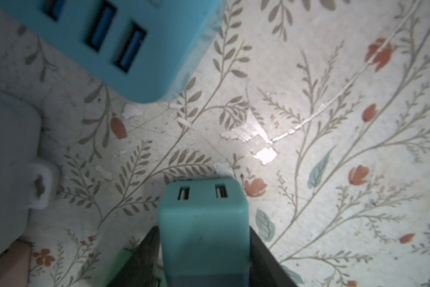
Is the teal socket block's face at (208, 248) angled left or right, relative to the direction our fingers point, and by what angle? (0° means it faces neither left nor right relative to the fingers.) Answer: 0°
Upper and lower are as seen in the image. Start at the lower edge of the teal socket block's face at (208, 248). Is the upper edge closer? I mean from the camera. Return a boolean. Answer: true
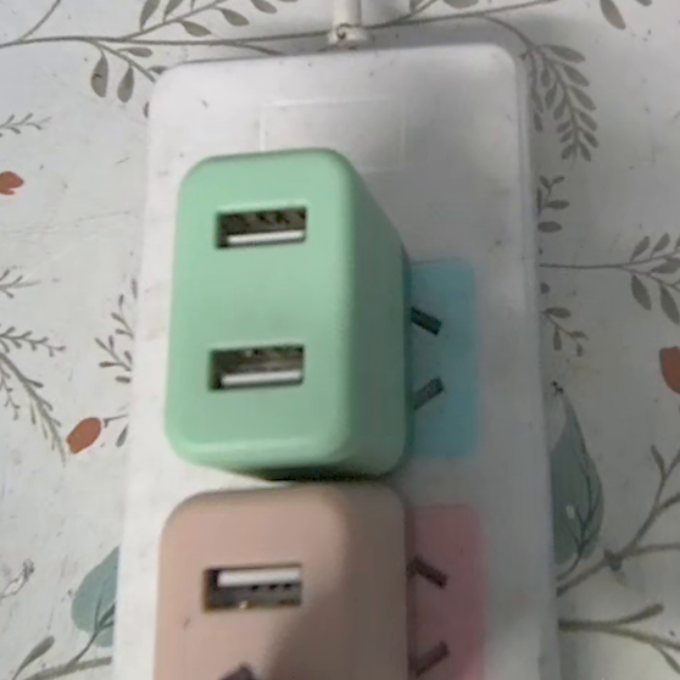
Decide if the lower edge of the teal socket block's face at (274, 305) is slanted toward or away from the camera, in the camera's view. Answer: toward the camera
